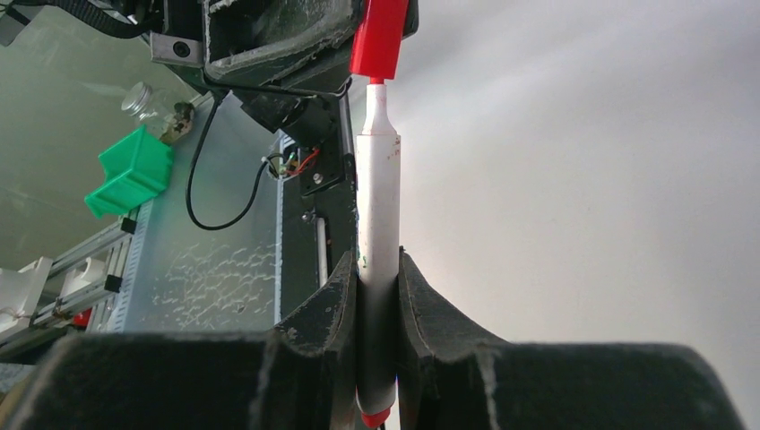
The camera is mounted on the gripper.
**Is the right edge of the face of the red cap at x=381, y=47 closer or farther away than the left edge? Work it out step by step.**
Normal (right, down, forward): x=0.34, y=0.54, z=-0.77
Result: Farther away.

